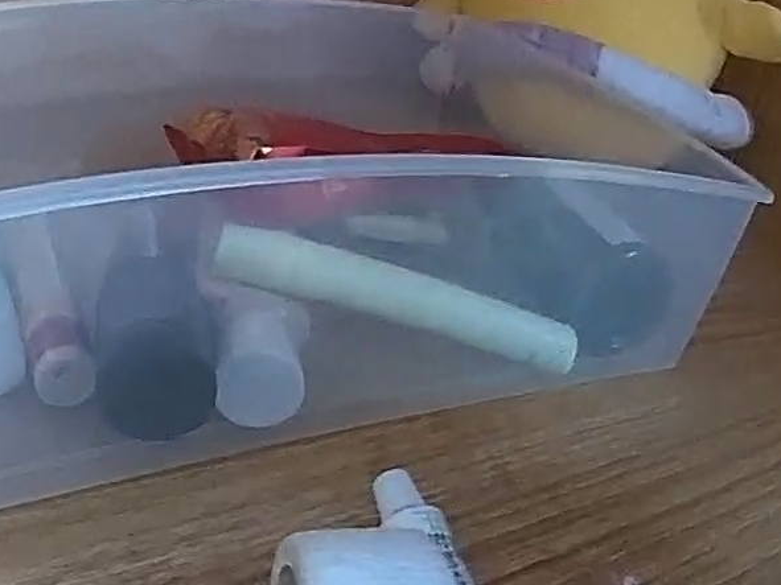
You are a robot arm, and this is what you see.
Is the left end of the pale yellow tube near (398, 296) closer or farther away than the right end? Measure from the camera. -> closer
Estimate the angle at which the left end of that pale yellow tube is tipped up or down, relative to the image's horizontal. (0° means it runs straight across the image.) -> 17 degrees up
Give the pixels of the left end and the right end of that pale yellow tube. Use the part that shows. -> (215, 247) and (576, 357)
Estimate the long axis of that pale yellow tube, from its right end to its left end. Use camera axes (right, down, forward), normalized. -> [-0.65, -0.18, -0.74]
